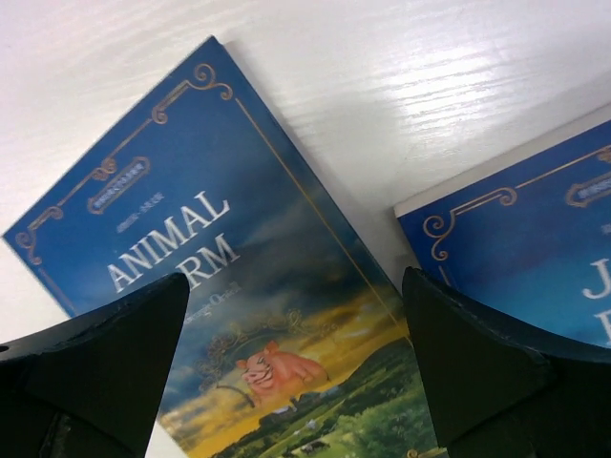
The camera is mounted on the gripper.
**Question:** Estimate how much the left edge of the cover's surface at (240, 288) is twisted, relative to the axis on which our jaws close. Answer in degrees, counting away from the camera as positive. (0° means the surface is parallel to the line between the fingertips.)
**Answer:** 9

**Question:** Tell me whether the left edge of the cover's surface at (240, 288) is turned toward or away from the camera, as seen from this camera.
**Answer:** away

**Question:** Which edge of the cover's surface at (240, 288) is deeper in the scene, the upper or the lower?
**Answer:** lower

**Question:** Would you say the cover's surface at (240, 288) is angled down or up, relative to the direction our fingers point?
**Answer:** up

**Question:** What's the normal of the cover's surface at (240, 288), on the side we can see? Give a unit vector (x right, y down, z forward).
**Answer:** x=-0.16, y=0.26, z=-0.95

